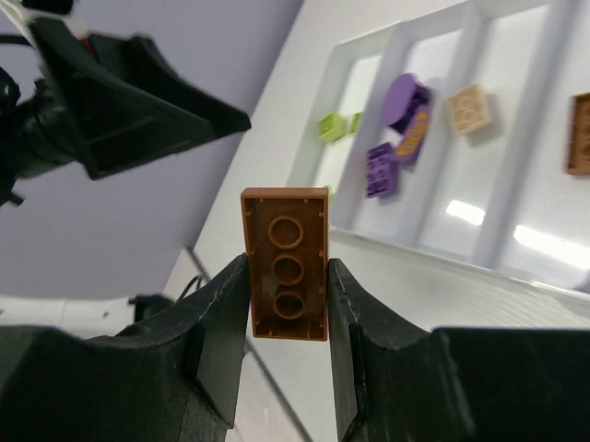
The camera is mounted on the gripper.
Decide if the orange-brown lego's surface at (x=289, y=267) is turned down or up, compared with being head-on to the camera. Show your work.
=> Normal (right, down, forward): x=-0.12, y=0.32, z=-0.94
Result: Down.
